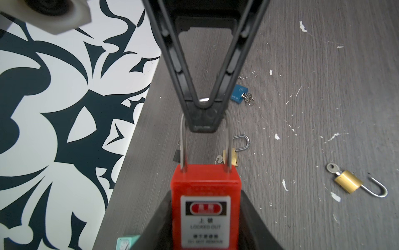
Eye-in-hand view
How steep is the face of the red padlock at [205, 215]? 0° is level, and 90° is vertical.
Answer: 45°
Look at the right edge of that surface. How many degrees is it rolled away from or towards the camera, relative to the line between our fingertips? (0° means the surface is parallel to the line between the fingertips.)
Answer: 1° towards
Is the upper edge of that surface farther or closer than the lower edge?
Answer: closer
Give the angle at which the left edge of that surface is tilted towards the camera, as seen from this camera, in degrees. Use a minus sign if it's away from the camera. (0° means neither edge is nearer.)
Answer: 0
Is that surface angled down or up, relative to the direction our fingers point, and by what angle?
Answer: 21° up
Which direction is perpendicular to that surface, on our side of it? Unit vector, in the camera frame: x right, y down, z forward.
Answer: [-0.05, 0.14, -0.99]
